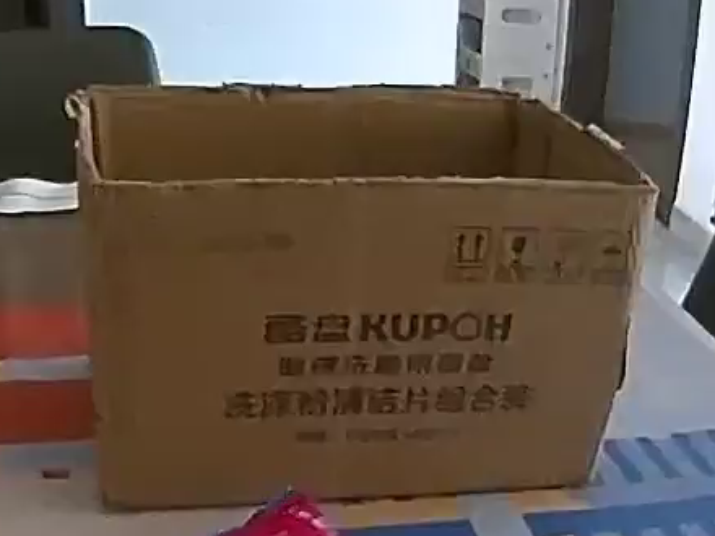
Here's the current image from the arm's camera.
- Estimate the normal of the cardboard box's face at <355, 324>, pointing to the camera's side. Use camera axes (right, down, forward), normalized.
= [0.22, 0.42, -0.88]
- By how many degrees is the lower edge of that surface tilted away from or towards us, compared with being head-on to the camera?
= Away by 29°.
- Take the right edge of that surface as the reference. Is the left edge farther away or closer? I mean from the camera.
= Closer.
